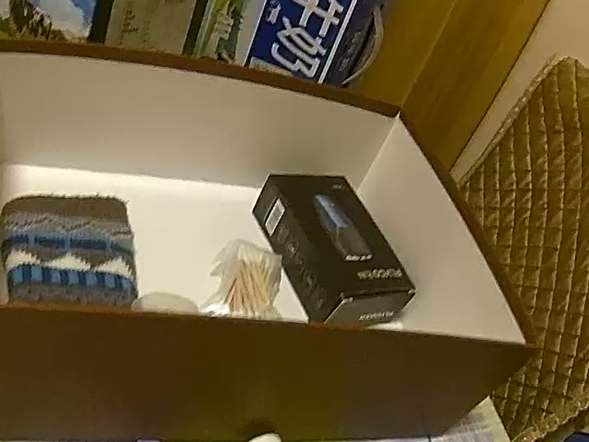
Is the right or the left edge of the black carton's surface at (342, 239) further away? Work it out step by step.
Normal (right, down, forward): (0.37, -0.71, -0.60)
Result: right
